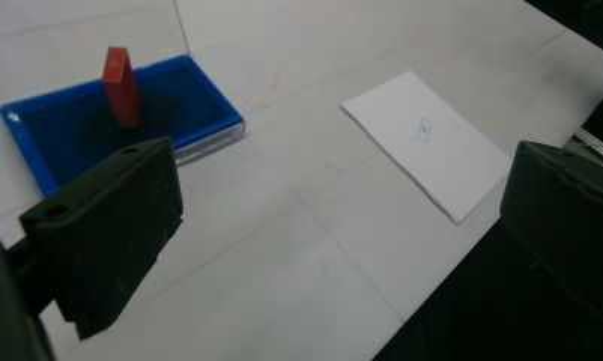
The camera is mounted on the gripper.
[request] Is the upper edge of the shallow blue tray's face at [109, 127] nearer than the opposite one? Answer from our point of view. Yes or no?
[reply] No.
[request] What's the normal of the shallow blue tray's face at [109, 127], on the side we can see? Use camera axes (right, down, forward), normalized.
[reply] [0.17, -0.54, -0.83]
